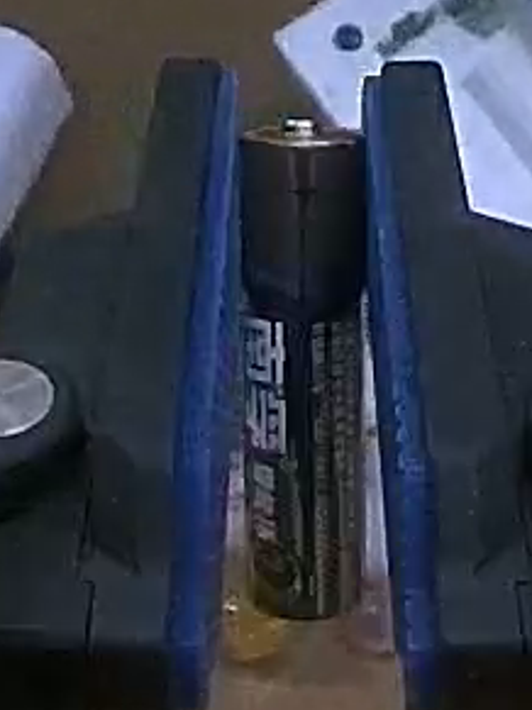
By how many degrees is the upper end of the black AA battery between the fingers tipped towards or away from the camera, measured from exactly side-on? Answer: 20° towards
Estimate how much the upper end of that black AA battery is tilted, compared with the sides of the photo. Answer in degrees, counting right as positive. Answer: 0
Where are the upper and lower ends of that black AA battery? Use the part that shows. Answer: 305,118 and 301,620
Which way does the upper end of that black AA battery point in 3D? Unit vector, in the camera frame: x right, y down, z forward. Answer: (0.00, -0.95, -0.32)
